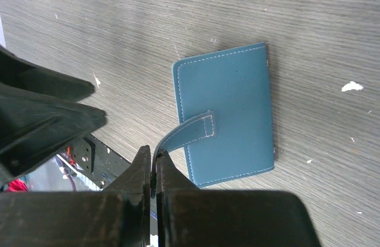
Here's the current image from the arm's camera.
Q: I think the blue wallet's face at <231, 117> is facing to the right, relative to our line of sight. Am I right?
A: Yes.
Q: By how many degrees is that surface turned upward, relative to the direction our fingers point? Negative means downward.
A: 38
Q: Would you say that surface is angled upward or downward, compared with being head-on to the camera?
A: Down.
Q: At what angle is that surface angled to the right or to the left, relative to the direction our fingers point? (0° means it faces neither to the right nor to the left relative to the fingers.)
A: Right by 9°.
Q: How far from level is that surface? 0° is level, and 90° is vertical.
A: 47°.
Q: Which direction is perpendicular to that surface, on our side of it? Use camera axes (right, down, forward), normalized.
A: (0.25, 0.19, -0.95)
